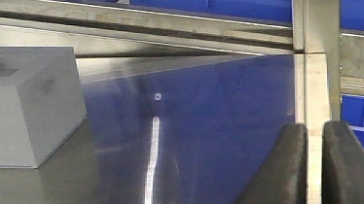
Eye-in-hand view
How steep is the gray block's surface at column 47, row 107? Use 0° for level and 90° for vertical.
88°
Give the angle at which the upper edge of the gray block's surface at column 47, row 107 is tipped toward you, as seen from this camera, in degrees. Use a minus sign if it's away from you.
0
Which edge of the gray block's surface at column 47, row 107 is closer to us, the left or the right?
Left
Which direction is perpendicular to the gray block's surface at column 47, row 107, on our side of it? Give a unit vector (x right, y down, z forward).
x=0.95, y=-0.01, z=-0.32
